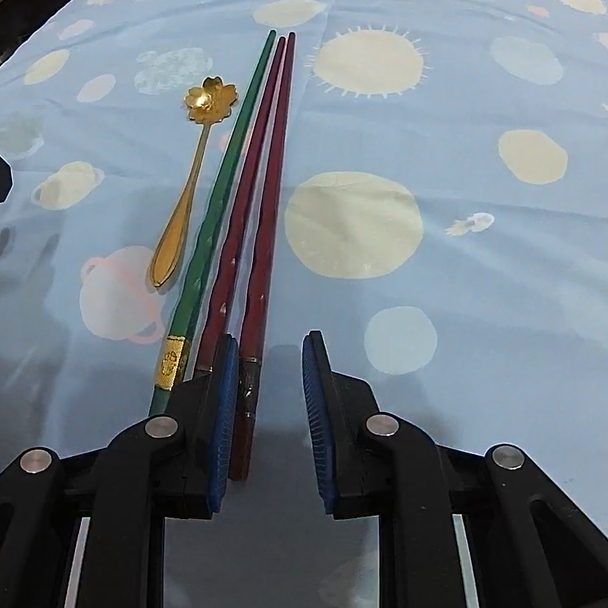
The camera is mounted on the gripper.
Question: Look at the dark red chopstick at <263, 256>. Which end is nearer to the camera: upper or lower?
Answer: lower

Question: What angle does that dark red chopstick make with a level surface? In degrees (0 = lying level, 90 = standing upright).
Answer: 1 degree

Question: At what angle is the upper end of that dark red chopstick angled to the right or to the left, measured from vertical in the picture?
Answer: 7 degrees right

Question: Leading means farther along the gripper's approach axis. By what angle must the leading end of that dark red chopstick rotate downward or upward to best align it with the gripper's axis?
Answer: turn it 44 degrees down

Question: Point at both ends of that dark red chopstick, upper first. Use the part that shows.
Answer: <291, 32> and <237, 480>

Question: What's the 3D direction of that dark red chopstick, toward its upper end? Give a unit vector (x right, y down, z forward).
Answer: x=0.06, y=-0.91, z=0.41

